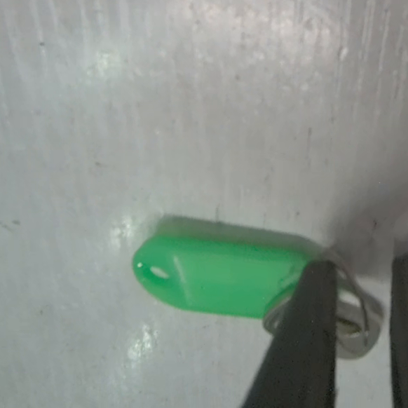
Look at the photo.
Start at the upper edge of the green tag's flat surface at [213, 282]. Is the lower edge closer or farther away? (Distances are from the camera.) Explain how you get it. Normal (right, down, forward): x=-0.41, y=0.62, z=-0.67
Result: farther away
